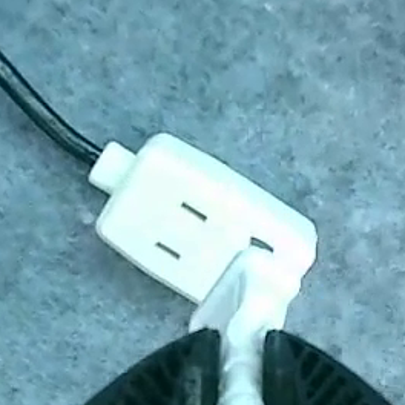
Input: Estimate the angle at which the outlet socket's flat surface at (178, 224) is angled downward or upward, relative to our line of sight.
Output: downward by 18°
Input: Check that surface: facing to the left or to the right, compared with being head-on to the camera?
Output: to the left
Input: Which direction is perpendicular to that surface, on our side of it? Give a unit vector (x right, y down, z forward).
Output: [-0.16, 0.28, -0.95]
